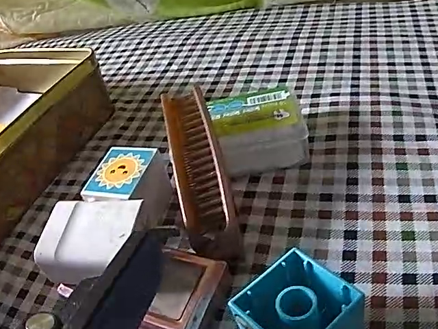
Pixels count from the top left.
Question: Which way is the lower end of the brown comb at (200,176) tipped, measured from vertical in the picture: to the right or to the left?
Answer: Right

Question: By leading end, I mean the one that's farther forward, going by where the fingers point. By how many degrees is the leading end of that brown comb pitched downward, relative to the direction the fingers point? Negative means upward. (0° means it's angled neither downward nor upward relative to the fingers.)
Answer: -41

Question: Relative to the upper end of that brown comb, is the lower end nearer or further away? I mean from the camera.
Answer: Nearer

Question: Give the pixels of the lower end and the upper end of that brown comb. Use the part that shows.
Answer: (223,262) and (180,89)

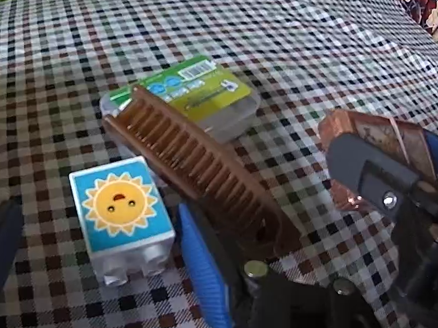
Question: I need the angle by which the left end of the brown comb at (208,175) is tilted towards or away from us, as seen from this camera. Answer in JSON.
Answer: {"direction": "towards", "degrees": 4}

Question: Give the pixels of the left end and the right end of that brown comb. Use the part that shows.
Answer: (121,97) and (291,255)

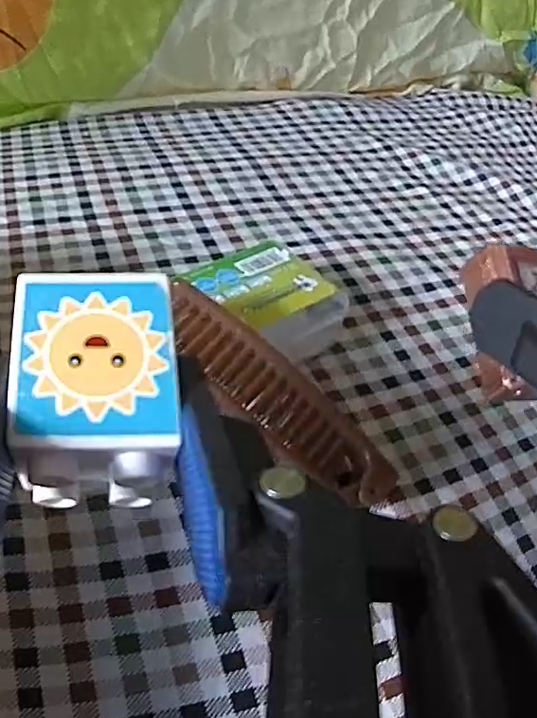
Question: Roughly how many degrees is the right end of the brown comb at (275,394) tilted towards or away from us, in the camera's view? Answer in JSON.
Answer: {"direction": "towards", "degrees": 3}

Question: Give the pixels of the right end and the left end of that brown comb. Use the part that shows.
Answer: (383,500) and (165,287)

